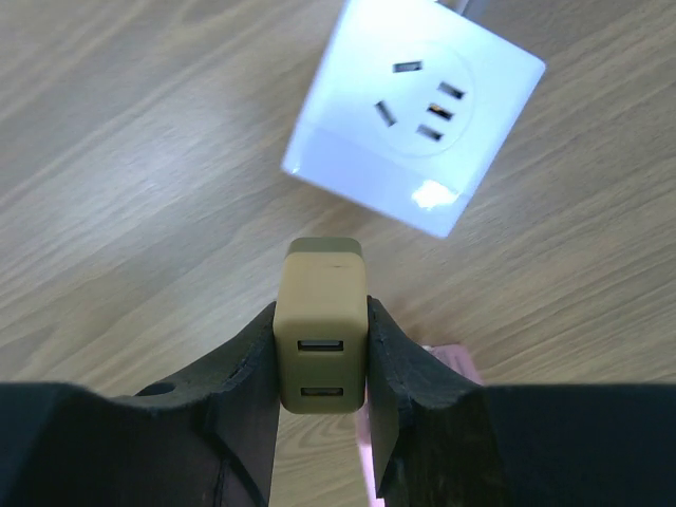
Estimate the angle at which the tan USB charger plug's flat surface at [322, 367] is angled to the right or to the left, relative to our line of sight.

Left by 4°

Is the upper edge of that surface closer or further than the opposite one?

Closer

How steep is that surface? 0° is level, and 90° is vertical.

4°

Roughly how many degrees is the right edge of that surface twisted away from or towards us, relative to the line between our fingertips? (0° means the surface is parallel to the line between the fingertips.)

Towards by 1°

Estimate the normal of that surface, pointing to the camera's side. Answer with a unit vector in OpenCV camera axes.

(-0.02, 0.42, -0.91)

